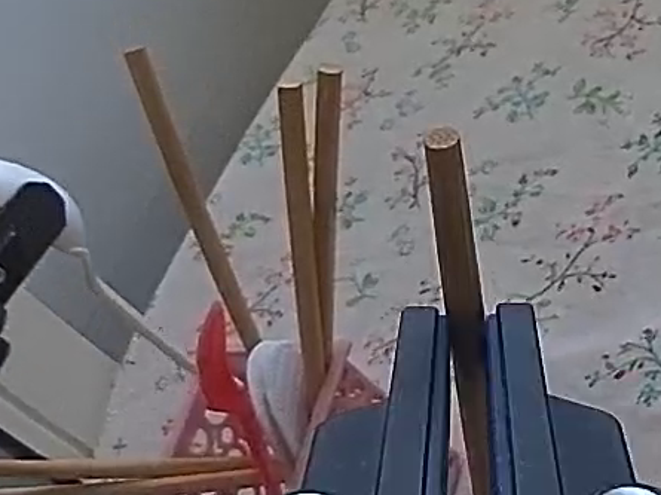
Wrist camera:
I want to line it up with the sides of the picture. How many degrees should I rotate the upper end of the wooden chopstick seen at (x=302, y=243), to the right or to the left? turn it right by 5 degrees
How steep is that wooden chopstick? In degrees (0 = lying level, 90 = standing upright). 54 degrees
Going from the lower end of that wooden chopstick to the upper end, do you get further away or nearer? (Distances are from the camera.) nearer
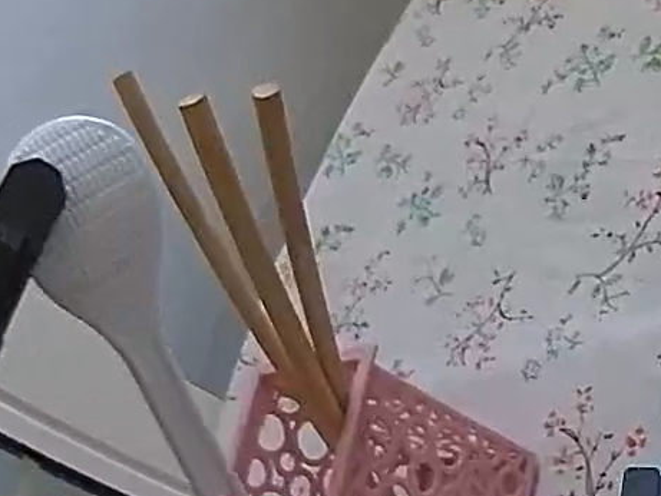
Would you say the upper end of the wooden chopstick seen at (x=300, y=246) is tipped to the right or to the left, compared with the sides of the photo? left
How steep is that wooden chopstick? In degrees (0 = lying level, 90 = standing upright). 52 degrees
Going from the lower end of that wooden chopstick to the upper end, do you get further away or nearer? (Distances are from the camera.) nearer
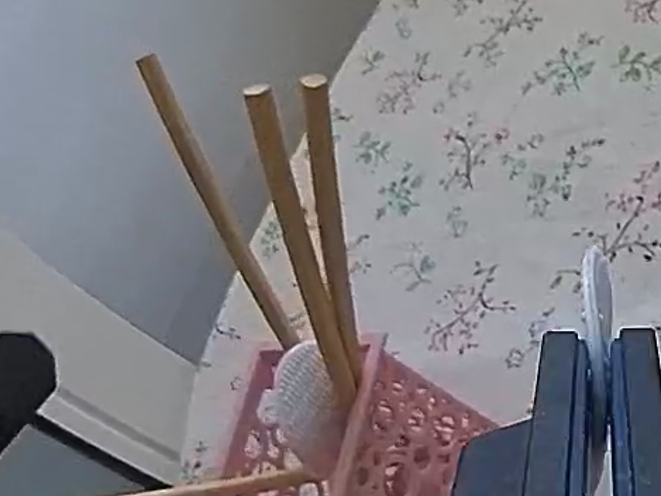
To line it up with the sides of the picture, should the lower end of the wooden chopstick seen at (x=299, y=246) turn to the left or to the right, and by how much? turn it left by 17 degrees
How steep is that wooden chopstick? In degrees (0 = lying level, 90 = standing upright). 58 degrees
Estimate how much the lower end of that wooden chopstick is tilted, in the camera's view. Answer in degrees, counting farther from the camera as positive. 32
